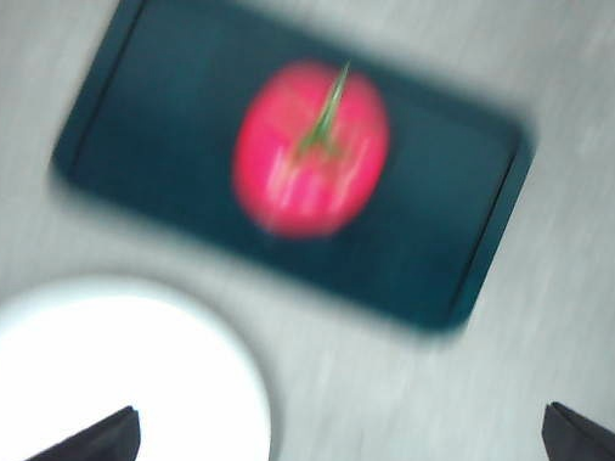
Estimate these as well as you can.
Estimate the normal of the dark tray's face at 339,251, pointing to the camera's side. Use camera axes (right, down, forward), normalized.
x=0.05, y=-0.13, z=-0.99
